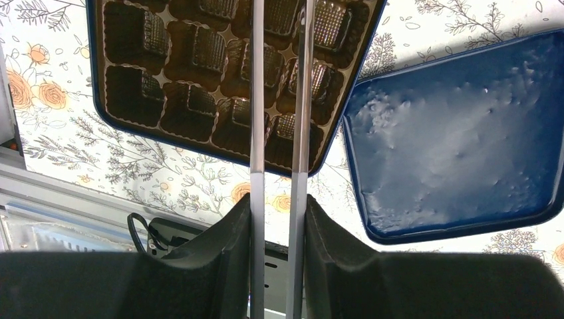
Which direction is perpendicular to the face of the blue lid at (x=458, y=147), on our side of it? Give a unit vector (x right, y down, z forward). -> (-0.12, 0.47, -0.87)
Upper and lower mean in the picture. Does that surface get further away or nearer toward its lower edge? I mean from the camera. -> further away
